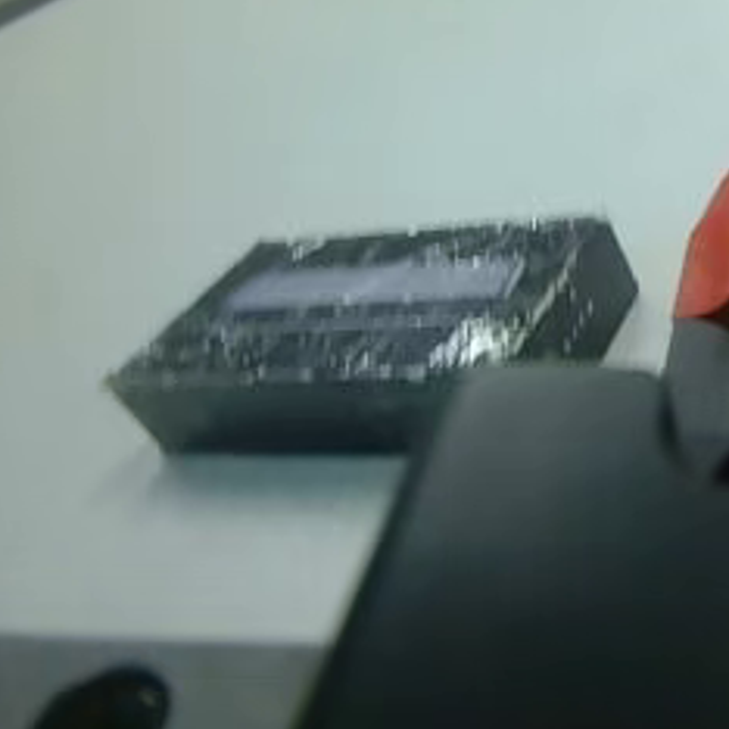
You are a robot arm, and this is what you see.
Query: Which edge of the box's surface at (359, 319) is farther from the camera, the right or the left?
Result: Left
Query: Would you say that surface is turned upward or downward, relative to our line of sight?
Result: Up
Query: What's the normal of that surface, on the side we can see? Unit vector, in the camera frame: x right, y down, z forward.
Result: [-0.48, -0.70, -0.53]
